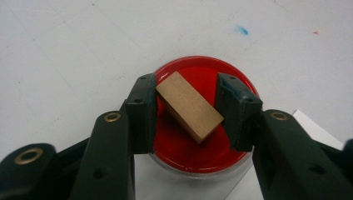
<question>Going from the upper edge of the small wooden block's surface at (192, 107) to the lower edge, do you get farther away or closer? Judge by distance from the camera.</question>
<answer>closer</answer>
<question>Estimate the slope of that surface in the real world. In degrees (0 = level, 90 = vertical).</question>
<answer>1 deg</answer>
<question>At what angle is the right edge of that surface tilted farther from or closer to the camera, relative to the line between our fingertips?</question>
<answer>1 deg closer to the camera</answer>
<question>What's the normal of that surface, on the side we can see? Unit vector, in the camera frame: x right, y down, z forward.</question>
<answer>(-0.02, -0.37, -0.93)</answer>
